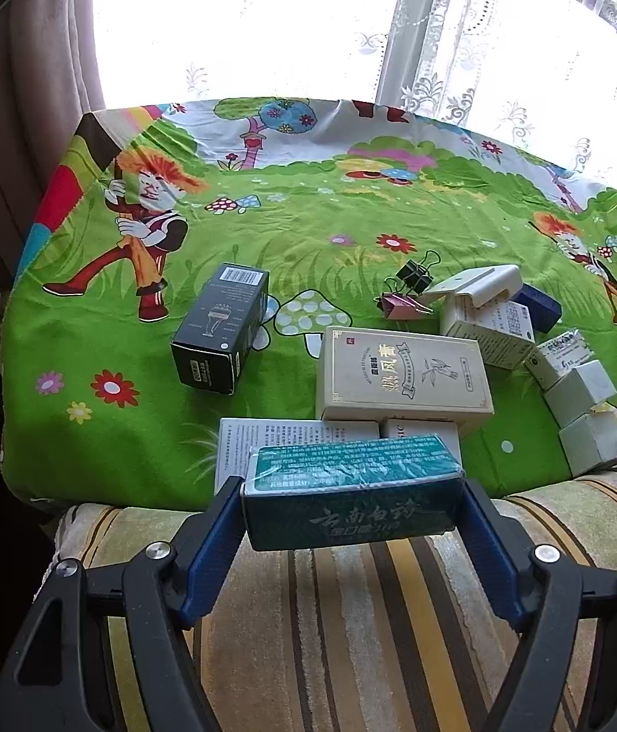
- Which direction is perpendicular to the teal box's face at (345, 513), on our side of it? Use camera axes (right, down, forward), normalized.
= (0.01, 0.23, -0.97)
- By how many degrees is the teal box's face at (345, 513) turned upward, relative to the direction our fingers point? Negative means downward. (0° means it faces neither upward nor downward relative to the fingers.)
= -2
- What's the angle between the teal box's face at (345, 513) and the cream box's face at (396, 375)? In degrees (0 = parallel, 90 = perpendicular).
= 45°
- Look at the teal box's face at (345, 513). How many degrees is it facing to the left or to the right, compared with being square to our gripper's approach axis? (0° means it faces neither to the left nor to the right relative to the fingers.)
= 7° right
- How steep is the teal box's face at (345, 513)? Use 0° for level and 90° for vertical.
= 48°
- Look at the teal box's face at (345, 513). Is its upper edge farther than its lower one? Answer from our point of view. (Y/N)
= N
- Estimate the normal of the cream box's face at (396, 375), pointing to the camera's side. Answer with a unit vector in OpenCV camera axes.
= (0.06, -0.53, -0.85)
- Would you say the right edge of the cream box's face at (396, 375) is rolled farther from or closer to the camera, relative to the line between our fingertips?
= farther
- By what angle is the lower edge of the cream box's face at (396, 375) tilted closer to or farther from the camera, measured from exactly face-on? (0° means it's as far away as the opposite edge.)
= 31° closer
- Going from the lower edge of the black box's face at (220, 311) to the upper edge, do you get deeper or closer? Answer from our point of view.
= deeper
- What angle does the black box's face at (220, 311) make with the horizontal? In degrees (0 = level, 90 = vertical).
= 6°
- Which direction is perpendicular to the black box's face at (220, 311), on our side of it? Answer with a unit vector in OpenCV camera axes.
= (0.12, -0.63, -0.77)
